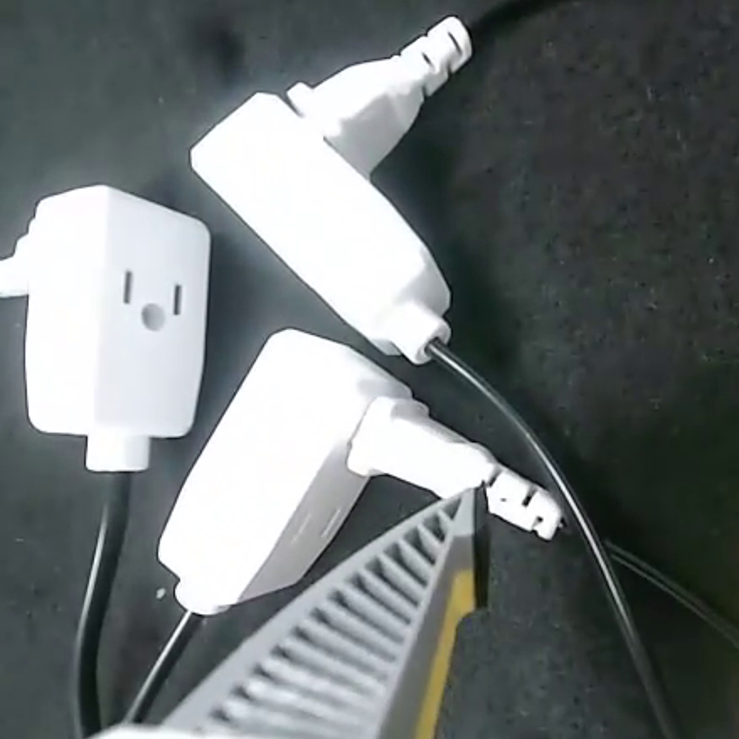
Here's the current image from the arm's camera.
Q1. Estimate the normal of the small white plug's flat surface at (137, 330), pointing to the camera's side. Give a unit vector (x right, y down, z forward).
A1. x=0.70, y=-0.02, z=-0.71

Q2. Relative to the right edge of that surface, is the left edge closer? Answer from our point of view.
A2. yes

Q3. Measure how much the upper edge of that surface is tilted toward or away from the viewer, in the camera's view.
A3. 4 degrees away from the viewer

